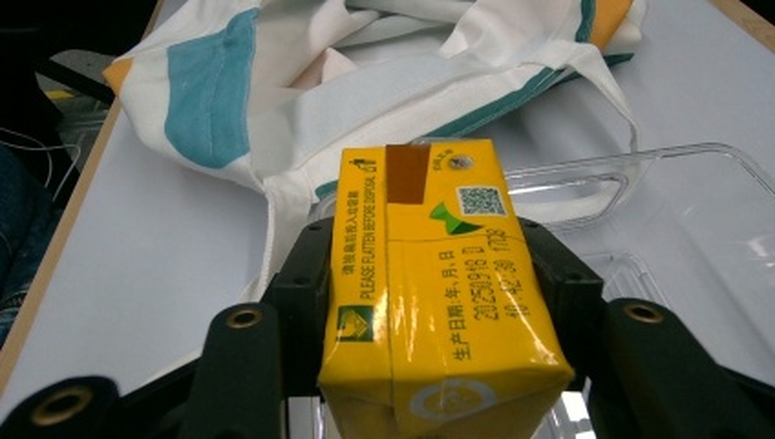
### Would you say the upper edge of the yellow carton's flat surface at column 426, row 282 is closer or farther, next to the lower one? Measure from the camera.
Farther

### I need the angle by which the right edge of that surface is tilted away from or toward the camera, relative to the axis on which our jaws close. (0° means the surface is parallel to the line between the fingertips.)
Toward by 5 degrees

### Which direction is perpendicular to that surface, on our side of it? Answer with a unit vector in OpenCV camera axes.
(-0.07, -0.68, -0.73)

